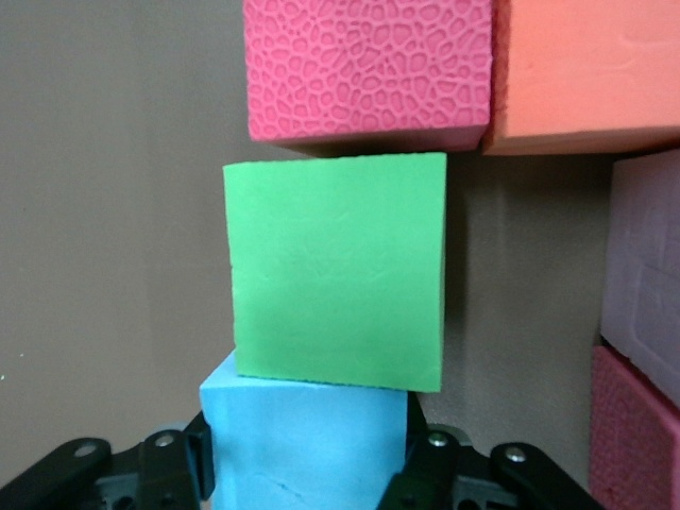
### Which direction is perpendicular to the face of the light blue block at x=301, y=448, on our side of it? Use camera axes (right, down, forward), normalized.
[-0.09, 0.13, -0.99]

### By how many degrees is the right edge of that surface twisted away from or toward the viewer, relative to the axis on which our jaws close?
Toward by 5°

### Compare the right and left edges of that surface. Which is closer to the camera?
Right

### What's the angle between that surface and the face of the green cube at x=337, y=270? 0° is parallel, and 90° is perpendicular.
9°

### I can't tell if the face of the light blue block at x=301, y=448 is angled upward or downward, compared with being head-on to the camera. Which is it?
Down

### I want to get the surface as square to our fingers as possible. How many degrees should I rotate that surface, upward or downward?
Turn it up by 3°

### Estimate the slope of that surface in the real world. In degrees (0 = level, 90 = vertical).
9°

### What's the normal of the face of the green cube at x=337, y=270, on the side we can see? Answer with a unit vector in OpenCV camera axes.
[-0.24, 0.16, -0.96]

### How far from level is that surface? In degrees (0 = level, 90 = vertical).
1°

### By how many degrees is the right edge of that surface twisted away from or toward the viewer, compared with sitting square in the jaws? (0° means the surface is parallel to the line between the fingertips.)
Toward by 13°

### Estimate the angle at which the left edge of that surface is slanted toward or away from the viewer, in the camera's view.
Away by 14°

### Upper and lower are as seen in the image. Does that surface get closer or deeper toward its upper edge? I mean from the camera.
Closer

